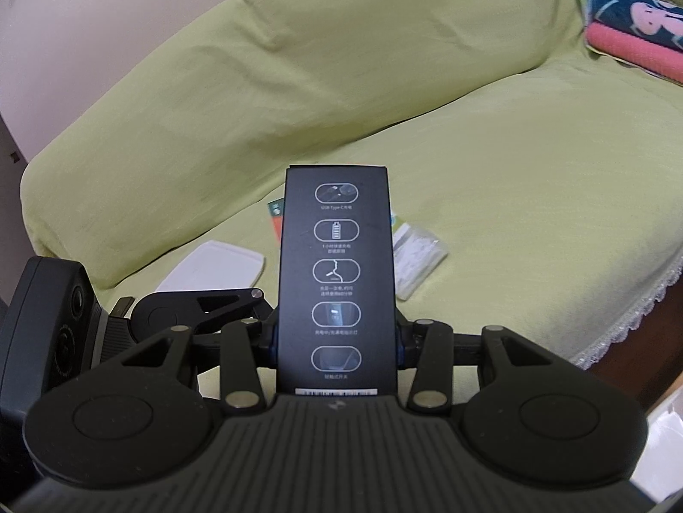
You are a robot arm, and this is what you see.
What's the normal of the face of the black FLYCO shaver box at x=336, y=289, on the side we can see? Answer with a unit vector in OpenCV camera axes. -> x=0.01, y=-0.32, z=-0.95
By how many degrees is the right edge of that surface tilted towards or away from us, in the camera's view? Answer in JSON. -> {"direction": "none", "degrees": 0}
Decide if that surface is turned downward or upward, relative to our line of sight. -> Up
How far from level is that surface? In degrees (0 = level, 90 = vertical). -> 36 deg
